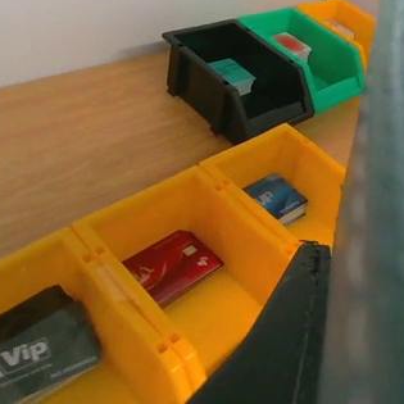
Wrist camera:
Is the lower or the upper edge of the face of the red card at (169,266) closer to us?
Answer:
The lower edge
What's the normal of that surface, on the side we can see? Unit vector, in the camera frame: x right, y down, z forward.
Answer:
(0.10, -0.67, -0.73)
